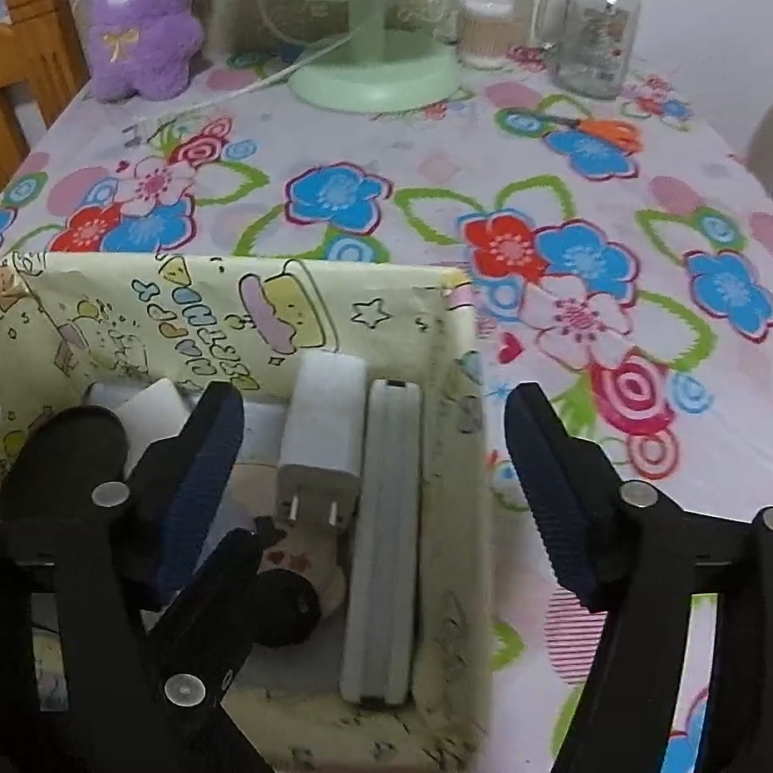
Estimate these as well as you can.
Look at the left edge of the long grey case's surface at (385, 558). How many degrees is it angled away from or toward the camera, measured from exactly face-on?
Toward by 2°
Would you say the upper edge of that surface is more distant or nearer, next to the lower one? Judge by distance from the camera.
More distant
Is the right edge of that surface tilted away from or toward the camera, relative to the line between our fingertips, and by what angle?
0°
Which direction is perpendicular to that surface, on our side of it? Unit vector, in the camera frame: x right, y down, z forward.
[0.03, -0.50, -0.86]
